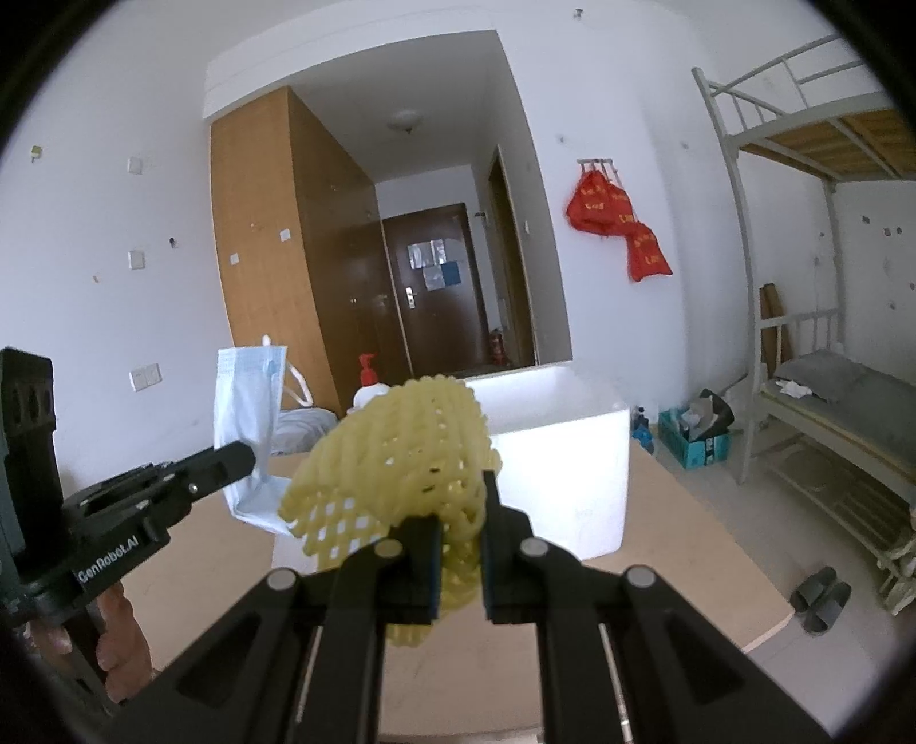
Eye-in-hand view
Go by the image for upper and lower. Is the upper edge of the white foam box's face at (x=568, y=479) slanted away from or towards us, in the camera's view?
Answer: towards us
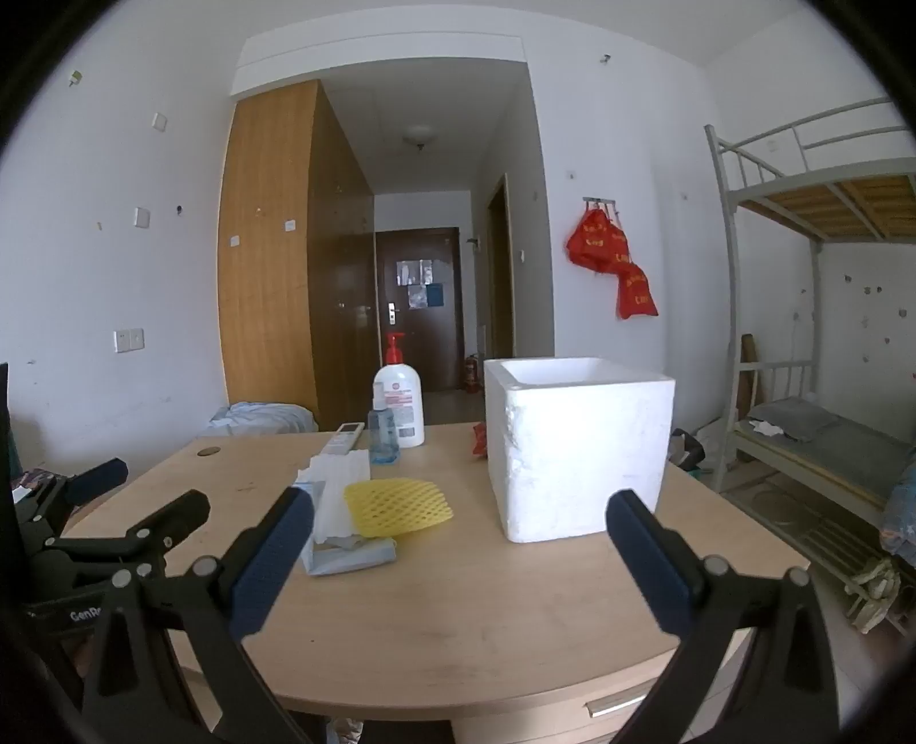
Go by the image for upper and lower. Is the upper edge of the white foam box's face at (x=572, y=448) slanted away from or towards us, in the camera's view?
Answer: towards us
